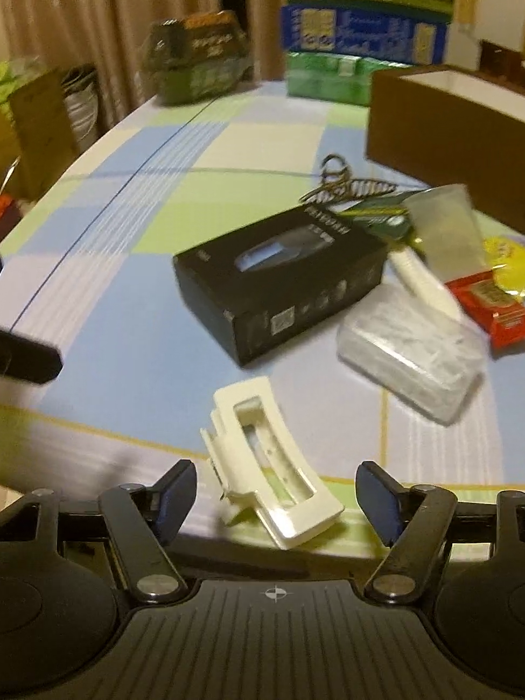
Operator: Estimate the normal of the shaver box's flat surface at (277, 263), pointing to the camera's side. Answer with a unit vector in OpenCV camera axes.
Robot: [-0.03, -0.62, -0.79]
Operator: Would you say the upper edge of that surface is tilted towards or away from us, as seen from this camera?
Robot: away from us
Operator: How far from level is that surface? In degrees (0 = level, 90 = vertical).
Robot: 2 degrees
